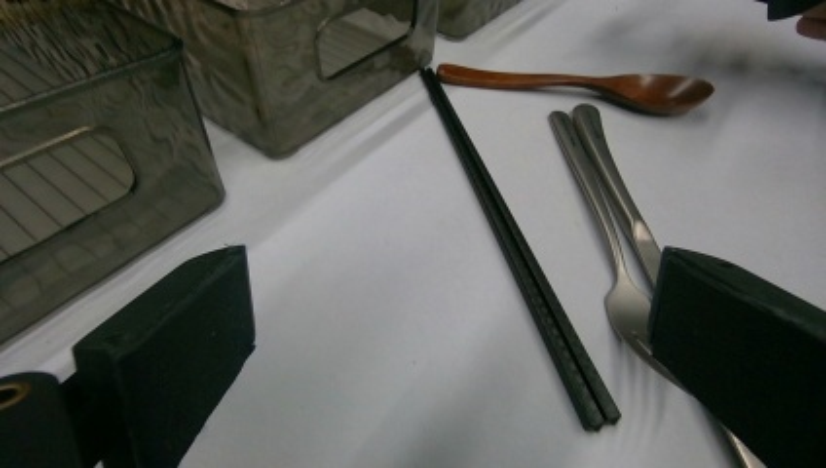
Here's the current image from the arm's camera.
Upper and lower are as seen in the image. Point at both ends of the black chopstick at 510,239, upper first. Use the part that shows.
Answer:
424,69 and 605,426
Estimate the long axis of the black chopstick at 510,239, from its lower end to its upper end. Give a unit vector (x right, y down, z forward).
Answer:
(-0.25, -0.76, 0.59)
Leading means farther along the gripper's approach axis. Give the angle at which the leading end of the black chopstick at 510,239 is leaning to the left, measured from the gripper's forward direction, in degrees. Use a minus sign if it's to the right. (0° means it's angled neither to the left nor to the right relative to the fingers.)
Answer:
18
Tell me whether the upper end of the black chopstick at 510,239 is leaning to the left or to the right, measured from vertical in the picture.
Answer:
Left.
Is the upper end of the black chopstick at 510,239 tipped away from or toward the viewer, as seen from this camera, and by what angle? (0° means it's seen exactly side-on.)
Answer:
Away by 38°.
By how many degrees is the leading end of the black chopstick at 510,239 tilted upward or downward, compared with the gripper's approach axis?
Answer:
Up by 35°.
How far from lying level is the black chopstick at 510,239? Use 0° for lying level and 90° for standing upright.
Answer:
0°.
